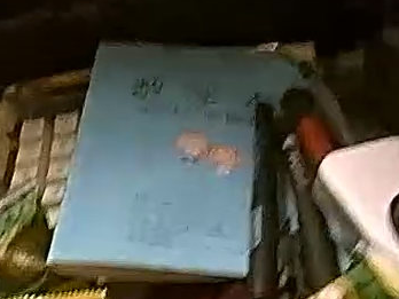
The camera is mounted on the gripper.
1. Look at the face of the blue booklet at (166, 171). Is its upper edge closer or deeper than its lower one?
deeper
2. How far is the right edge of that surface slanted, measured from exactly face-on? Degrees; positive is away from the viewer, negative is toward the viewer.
2
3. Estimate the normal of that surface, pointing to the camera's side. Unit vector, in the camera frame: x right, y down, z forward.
(0.05, -0.78, -0.62)
